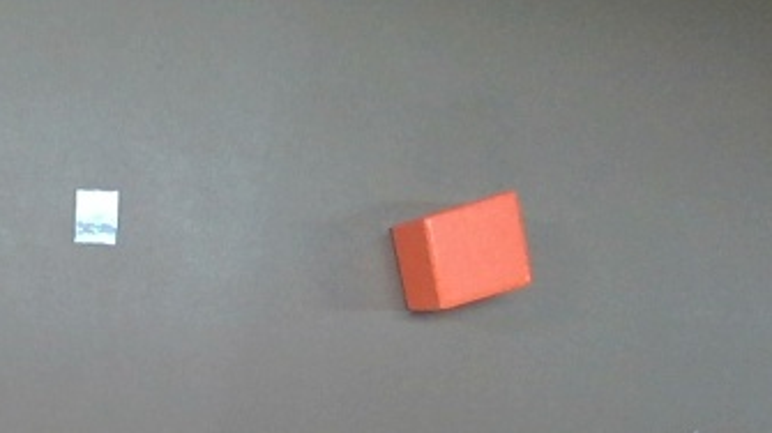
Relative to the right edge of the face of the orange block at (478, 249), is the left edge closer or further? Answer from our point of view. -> Closer
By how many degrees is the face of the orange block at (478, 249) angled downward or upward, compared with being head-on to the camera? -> Upward by 1°
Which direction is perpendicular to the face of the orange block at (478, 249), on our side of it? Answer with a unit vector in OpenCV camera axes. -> (0.32, -0.06, -0.94)
